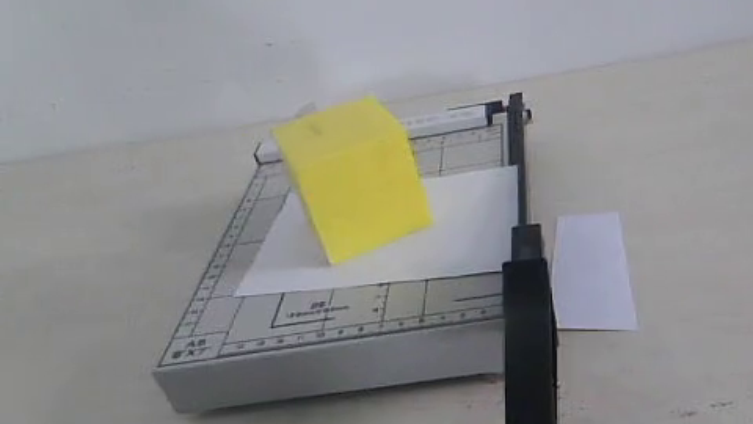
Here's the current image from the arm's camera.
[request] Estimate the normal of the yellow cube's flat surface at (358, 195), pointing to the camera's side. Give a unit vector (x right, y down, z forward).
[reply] [0.30, 0.41, -0.86]
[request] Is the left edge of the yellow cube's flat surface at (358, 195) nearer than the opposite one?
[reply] yes
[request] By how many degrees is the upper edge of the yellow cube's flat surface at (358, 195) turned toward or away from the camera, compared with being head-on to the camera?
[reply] toward the camera by 24 degrees
